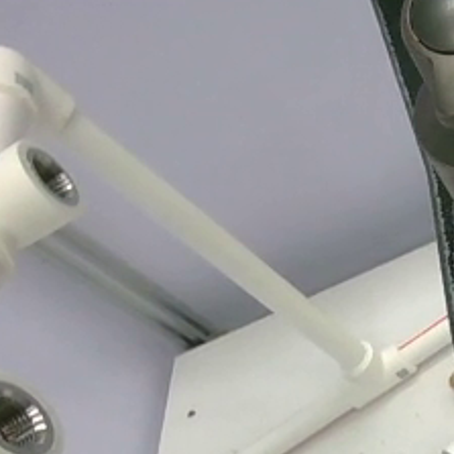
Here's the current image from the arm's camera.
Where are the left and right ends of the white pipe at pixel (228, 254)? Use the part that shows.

(64, 125) and (368, 365)

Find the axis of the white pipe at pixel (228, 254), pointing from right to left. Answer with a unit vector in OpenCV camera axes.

(-0.64, -0.56, -0.52)

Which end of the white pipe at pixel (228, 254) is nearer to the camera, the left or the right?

The left end

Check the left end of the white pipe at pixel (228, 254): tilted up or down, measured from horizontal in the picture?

Up

